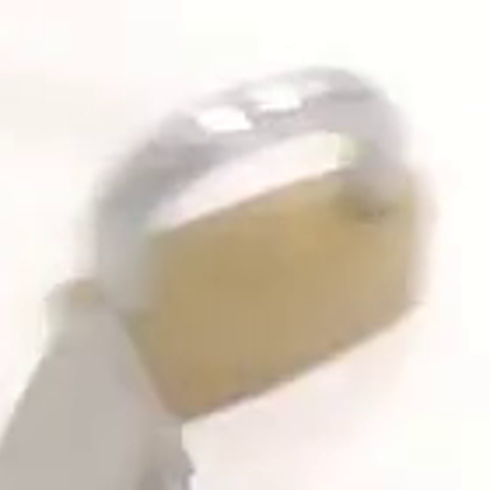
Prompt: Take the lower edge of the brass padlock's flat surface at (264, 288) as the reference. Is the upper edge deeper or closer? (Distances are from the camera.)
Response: Closer

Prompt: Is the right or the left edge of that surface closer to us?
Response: The left edge

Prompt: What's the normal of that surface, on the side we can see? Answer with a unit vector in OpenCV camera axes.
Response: (0.44, 0.70, -0.56)

